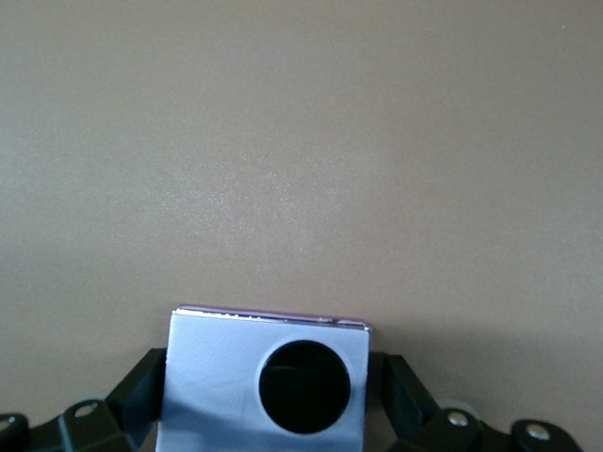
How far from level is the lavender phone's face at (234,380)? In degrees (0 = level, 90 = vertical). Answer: 1°
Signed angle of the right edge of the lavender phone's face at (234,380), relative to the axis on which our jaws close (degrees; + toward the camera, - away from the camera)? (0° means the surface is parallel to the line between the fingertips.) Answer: 2
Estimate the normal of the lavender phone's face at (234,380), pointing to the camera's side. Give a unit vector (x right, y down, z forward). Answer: [-0.04, -0.14, -0.99]
